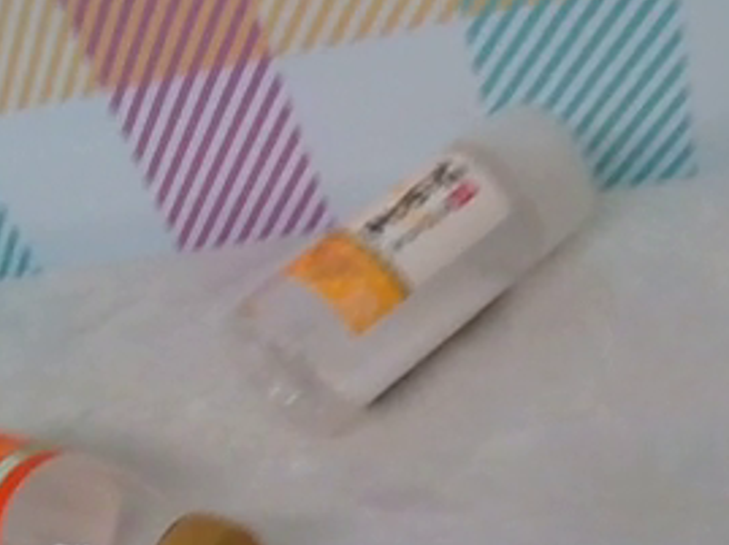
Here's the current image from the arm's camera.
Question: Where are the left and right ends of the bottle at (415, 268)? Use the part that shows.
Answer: (266, 391) and (573, 139)

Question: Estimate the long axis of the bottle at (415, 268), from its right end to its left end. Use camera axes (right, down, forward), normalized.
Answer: (-0.71, 0.56, -0.42)

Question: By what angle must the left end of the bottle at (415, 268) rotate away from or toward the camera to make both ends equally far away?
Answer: turn it 28 deg away from the camera

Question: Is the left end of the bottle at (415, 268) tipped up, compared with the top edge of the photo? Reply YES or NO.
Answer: NO

